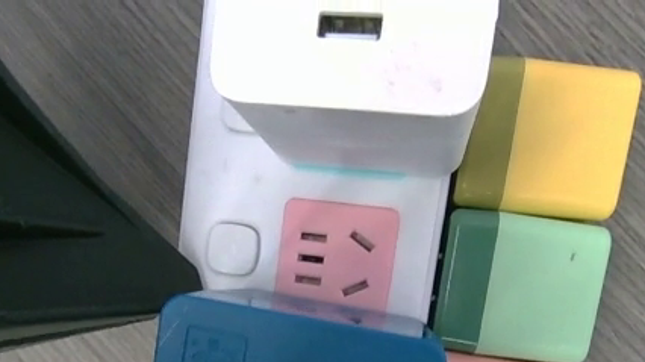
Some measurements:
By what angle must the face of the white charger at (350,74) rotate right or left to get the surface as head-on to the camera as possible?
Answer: turn it 6 degrees right
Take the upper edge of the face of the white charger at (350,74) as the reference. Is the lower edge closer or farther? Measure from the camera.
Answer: closer
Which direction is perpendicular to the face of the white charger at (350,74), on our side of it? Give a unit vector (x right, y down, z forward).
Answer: [-0.14, -0.17, -0.97]
